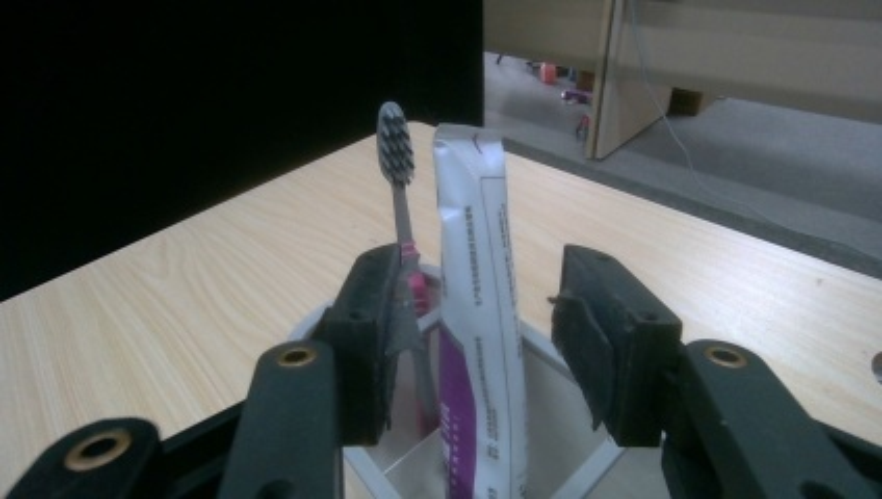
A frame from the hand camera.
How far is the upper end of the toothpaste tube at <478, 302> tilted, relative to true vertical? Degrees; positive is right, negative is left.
-1
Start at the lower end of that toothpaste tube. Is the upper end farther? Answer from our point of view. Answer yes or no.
no
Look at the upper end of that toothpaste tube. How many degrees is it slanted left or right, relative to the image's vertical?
3 degrees left
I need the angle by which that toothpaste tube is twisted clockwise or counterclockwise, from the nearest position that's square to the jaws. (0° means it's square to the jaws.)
4 degrees counterclockwise
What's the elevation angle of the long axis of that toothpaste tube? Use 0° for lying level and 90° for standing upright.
62 degrees
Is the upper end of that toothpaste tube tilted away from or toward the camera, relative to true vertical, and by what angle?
28 degrees away
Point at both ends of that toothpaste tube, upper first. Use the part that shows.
<468, 123> and <489, 498>
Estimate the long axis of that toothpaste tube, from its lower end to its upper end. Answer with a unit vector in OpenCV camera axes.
x=-0.07, y=-0.98, z=-0.19
